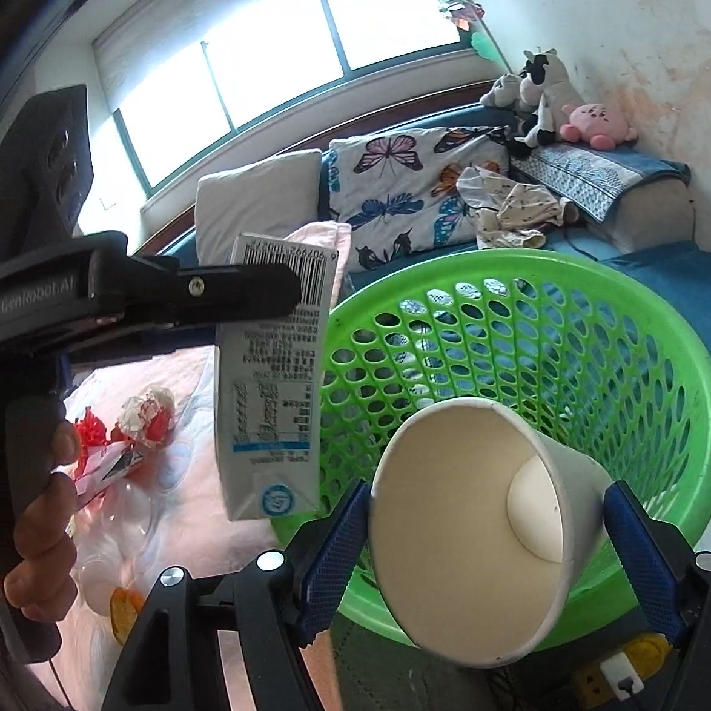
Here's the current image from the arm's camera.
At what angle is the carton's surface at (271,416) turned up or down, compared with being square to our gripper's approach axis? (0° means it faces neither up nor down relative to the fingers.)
7 deg down

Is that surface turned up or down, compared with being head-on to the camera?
Down

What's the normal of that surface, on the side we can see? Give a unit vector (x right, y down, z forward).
[0.33, 0.22, -0.92]

